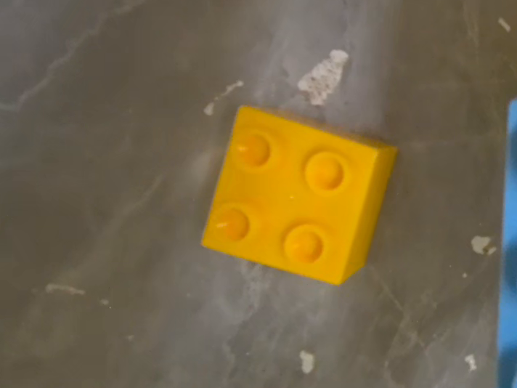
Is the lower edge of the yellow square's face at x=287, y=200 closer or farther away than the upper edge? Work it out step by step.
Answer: Normal (right, down, forward): (-0.44, 0.13, -0.89)
Result: Farther away.
